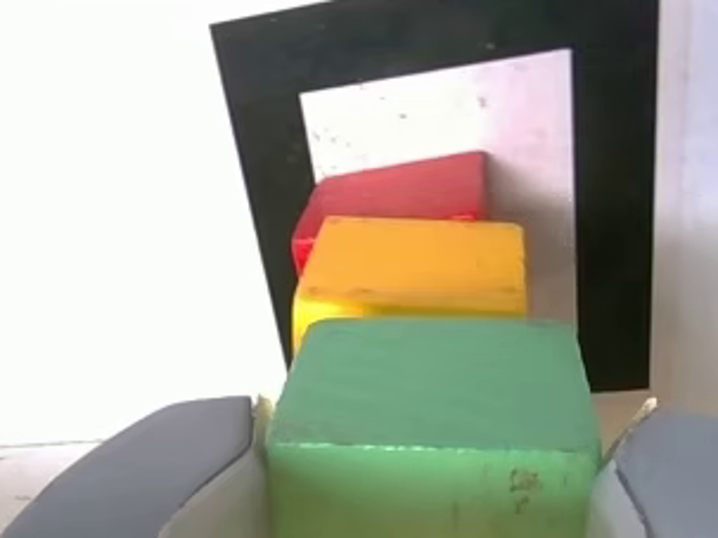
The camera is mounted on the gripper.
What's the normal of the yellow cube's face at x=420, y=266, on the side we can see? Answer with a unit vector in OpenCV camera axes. (-0.01, -0.90, -0.44)
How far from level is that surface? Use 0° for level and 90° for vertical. 87 degrees.
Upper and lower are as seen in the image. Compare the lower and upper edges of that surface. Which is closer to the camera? The lower edge.
